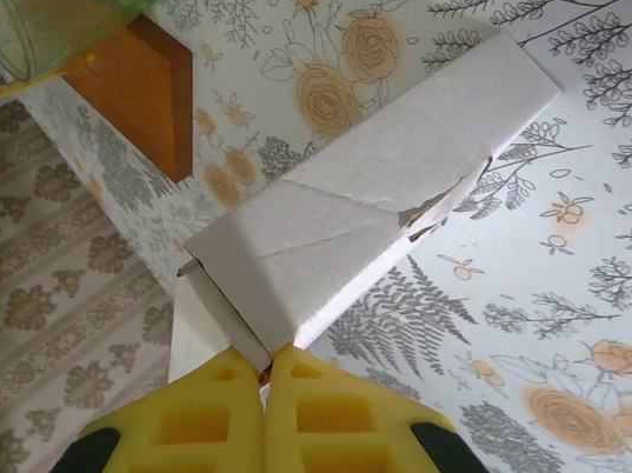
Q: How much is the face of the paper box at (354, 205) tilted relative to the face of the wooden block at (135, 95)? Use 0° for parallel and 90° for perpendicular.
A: 85 degrees
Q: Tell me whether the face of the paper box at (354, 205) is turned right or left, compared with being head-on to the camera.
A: right
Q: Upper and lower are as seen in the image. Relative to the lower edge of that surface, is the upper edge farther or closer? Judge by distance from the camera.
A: farther
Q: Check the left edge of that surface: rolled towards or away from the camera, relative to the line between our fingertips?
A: towards
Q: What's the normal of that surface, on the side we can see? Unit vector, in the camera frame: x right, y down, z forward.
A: x=0.26, y=-0.37, z=-0.89
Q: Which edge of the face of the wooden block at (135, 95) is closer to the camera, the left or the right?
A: right
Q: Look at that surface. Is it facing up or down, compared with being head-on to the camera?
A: down
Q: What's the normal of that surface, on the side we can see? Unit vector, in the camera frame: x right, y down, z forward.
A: x=-0.63, y=0.58, z=-0.52
